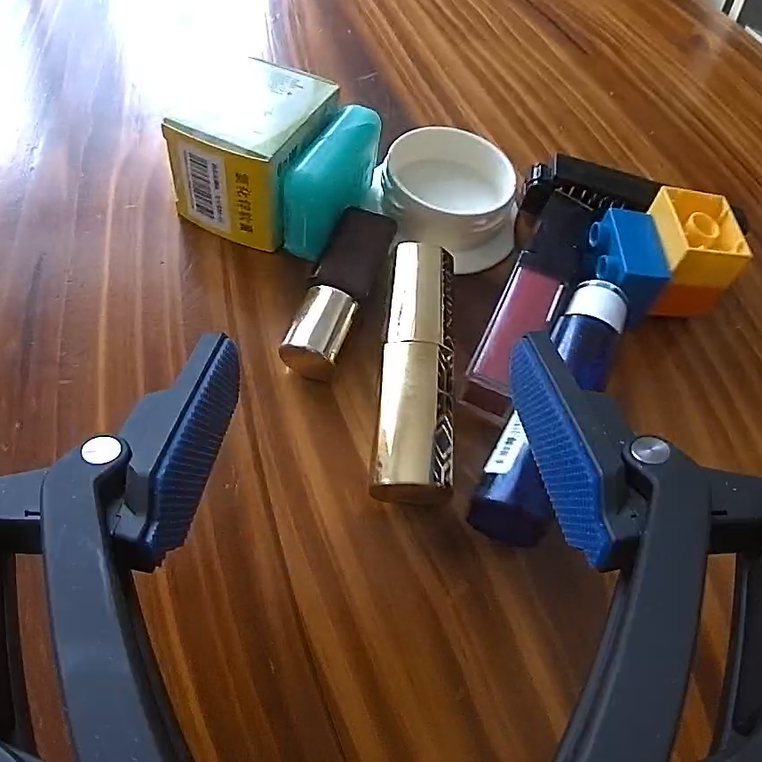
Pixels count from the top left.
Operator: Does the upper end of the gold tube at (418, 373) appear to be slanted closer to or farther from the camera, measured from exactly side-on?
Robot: Farther from the camera
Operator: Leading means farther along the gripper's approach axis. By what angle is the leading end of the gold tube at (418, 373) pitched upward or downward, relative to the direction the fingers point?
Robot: Upward by 29 degrees
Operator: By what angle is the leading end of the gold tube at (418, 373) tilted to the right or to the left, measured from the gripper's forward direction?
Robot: To the right by 6 degrees
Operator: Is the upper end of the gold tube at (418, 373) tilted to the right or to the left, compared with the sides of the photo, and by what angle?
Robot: To the right by 3 degrees
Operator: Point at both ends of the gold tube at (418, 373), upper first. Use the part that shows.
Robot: (423, 243) and (410, 503)
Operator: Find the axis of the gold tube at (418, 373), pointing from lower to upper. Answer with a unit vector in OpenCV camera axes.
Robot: x=0.08, y=-0.89, z=0.45
